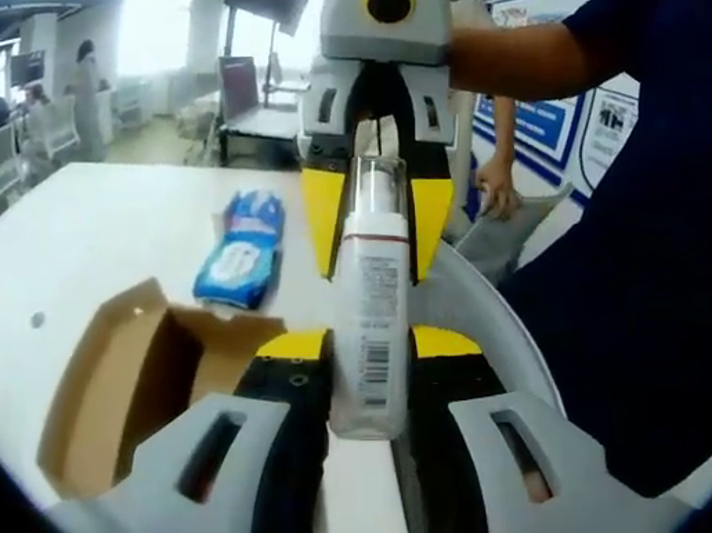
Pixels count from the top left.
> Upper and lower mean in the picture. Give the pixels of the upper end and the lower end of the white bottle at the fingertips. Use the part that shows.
column 377, row 158 and column 366, row 439
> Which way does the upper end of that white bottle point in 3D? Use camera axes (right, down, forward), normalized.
[0.06, -0.95, 0.29]
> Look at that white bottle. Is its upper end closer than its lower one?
No
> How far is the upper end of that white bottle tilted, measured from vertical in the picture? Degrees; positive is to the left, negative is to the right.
-2
